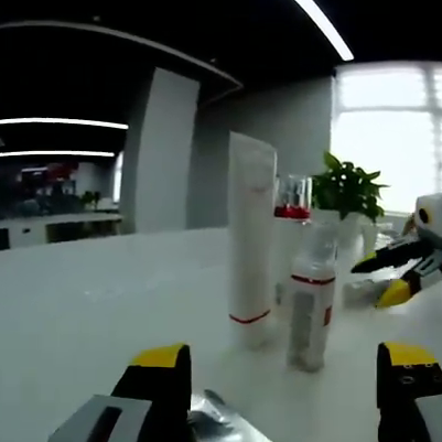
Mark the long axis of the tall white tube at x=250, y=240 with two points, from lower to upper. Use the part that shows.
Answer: x=248, y=347 and x=256, y=133
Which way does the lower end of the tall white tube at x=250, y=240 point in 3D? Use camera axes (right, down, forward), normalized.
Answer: (-0.03, 1.00, 0.03)
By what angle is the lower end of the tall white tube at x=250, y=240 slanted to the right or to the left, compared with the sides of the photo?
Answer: 2 degrees to the left
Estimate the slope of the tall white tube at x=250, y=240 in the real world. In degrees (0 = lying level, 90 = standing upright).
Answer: 87 degrees
